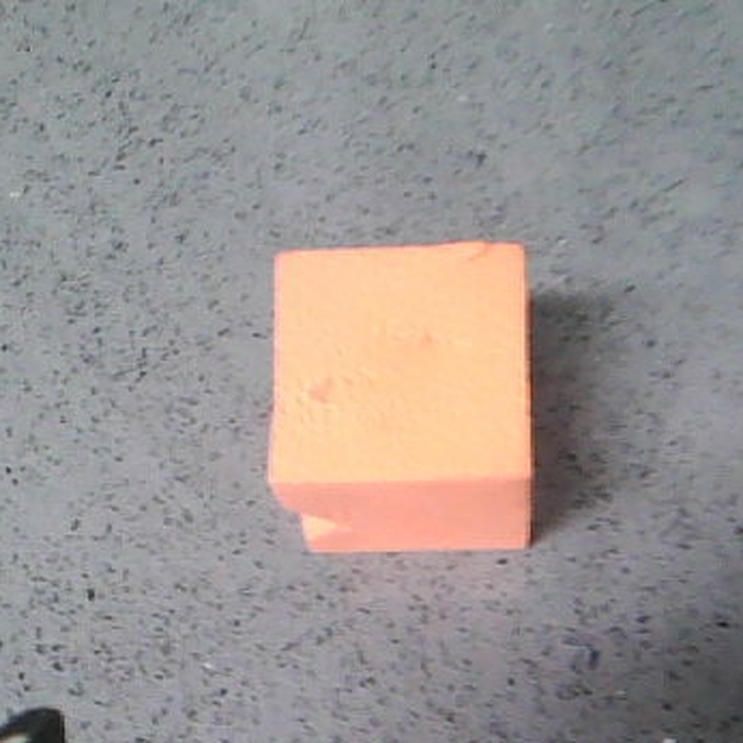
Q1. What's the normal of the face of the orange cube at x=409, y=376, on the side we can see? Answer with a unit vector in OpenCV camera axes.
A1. [-0.11, -0.42, -0.90]

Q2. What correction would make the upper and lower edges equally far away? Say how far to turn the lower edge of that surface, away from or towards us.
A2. turn it away from us by 25°

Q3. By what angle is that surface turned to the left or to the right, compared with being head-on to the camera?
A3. left by 5°

